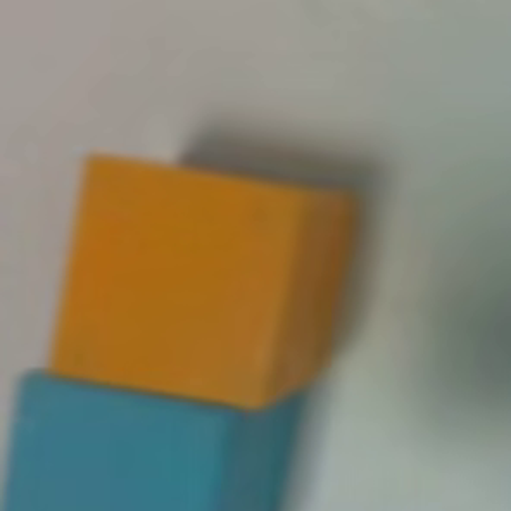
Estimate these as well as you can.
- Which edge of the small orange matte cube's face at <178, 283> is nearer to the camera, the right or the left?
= Right
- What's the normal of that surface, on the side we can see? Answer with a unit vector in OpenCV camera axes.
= [-0.28, -0.02, -0.96]
